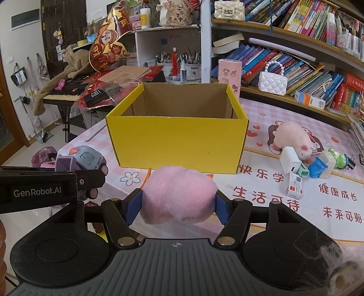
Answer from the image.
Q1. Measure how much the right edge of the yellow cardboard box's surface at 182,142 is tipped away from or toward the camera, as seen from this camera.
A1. 6° toward

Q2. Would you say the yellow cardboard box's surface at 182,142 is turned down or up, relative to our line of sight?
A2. down

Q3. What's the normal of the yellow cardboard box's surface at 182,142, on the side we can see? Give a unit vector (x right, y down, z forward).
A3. (-0.09, 0.61, -0.79)

